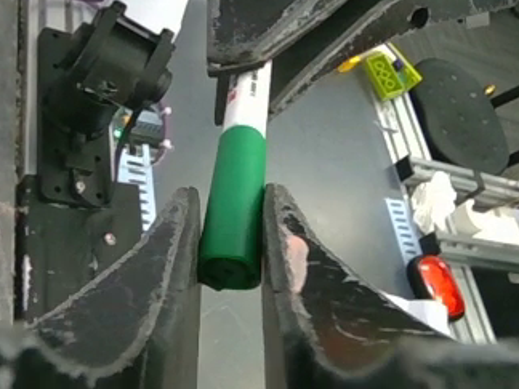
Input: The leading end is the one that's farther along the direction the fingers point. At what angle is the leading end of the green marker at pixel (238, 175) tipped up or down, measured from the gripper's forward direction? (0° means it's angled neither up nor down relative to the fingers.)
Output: down by 15 degrees
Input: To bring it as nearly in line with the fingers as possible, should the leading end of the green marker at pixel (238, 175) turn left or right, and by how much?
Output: turn it left by 5 degrees
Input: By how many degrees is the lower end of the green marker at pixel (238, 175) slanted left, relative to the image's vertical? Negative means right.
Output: 7
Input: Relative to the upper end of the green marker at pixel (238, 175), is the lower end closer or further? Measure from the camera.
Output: closer
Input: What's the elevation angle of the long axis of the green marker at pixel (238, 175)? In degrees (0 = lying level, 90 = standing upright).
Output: 9 degrees
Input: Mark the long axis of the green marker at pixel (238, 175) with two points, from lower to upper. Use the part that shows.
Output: (225, 290) and (252, 63)
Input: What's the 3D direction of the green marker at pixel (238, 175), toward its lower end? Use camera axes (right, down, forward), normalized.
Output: [-0.06, 0.67, -0.74]
